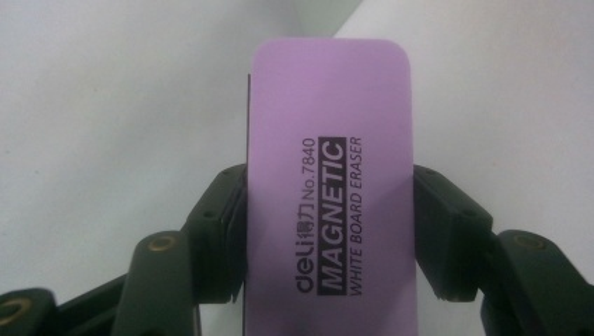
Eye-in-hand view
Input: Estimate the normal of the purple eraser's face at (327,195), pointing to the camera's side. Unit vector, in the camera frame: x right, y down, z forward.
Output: [0.03, -0.11, -0.99]
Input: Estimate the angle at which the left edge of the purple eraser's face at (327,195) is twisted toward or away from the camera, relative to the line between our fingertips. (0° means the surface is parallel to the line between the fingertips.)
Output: toward the camera by 2°
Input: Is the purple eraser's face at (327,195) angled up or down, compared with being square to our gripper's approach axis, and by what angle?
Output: up by 24°
